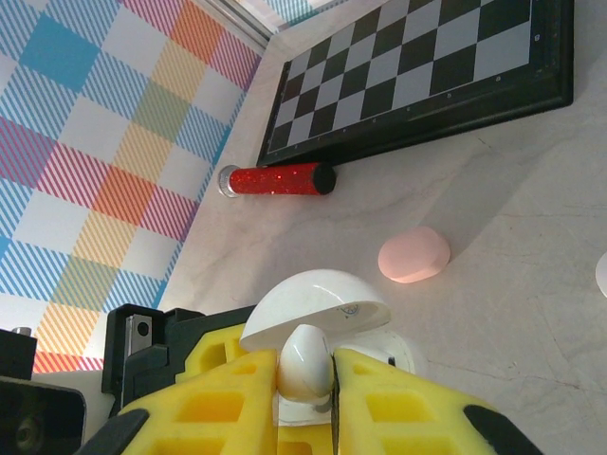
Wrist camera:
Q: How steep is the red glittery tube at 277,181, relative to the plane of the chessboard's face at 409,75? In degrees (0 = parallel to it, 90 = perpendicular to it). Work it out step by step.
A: Ends: left 218,183; right 335,178
Axis, right to left (right, down, forward): x=-0.67, y=-0.06, z=0.74
Other normal: x=-0.71, y=-0.34, z=-0.62
Result: 2°.
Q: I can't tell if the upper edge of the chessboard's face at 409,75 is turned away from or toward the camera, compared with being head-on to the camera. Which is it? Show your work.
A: Normal (right, down, forward): x=-0.71, y=-0.34, z=-0.62
Result: Away from the camera.
